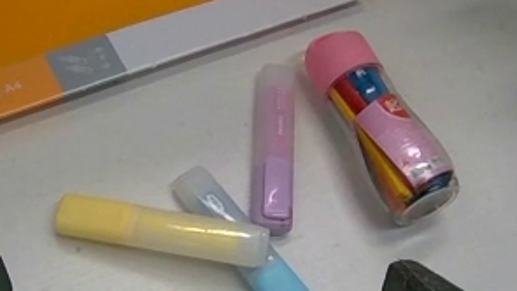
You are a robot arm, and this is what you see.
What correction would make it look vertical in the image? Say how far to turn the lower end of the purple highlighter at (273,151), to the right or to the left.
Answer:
turn it right by 2 degrees
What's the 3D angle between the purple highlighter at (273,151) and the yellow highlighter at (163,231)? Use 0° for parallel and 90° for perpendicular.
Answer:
83 degrees
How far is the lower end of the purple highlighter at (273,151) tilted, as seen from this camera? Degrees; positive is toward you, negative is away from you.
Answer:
35
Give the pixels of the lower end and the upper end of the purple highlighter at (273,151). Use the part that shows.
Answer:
(270,235) and (276,65)
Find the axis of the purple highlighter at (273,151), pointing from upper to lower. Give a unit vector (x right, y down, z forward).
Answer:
x=-0.04, y=0.82, z=-0.57
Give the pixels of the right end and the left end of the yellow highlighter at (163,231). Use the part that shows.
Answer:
(268,251) and (56,211)
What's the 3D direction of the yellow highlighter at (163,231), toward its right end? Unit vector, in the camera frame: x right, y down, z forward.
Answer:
x=0.98, y=0.17, z=-0.03
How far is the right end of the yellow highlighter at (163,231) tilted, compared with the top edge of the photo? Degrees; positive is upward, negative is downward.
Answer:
-11
